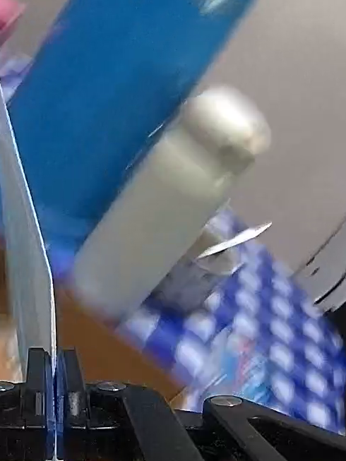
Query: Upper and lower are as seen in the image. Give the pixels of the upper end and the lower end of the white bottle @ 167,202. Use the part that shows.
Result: 242,96 and 89,308
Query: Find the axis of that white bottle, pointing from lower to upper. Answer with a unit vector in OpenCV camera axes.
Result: (0.56, -0.74, -0.37)
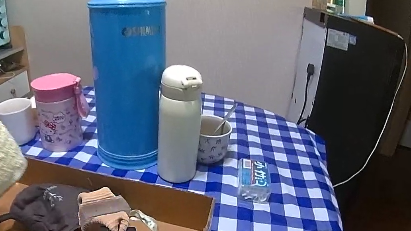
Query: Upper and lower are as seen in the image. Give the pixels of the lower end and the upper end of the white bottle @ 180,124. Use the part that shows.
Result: 175,183 and 183,65
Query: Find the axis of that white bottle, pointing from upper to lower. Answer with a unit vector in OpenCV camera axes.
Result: (-0.10, 0.91, 0.41)
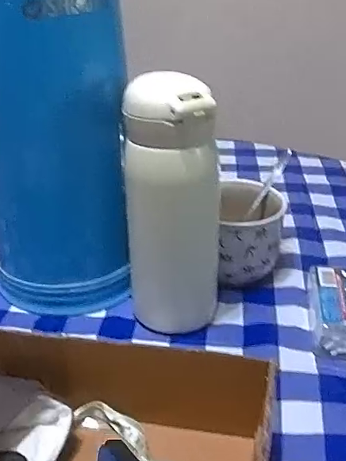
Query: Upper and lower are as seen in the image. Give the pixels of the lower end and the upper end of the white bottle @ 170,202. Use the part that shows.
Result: 176,333 and 158,71
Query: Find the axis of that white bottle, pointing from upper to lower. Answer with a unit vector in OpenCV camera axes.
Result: (0.05, 0.88, 0.46)
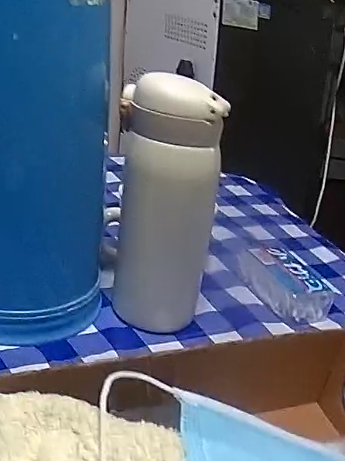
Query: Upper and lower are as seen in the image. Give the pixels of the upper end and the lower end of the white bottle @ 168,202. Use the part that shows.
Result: 176,73 and 153,333
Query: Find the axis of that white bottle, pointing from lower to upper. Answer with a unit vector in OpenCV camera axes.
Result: (0.12, -0.91, -0.40)
